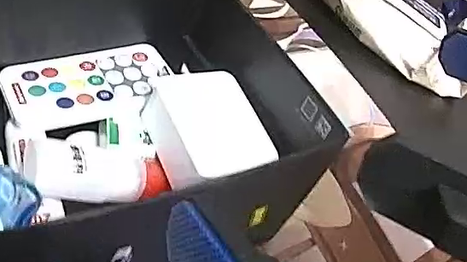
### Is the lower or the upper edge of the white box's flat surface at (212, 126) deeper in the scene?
the upper edge

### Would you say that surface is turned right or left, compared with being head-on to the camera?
right

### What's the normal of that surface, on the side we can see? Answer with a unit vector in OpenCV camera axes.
[0.41, -0.61, -0.68]

